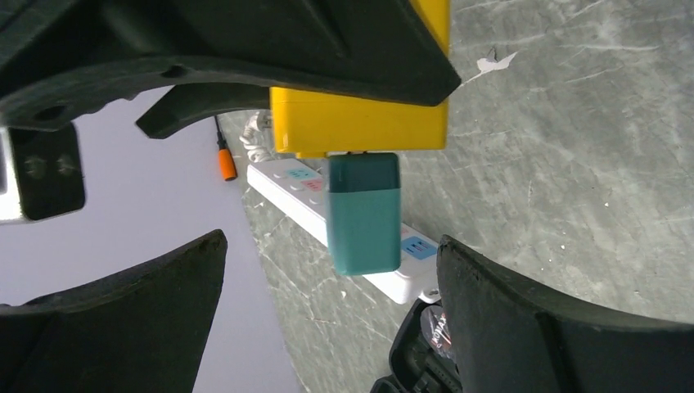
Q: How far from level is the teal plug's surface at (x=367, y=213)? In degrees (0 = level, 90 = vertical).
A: 56 deg
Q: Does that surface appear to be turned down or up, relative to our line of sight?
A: down
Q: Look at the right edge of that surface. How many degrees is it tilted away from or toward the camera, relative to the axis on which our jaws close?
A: 5 deg away
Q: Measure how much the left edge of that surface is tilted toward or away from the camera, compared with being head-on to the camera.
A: 9 deg toward
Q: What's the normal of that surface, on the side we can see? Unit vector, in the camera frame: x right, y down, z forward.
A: [0.09, 0.14, -0.99]
